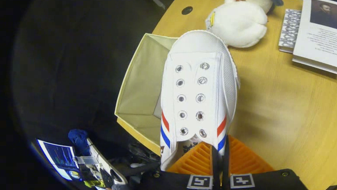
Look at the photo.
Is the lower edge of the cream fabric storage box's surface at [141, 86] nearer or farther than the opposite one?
farther
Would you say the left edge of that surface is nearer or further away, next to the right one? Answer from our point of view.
nearer
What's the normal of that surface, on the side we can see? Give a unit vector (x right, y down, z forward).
(0.67, 0.28, -0.69)
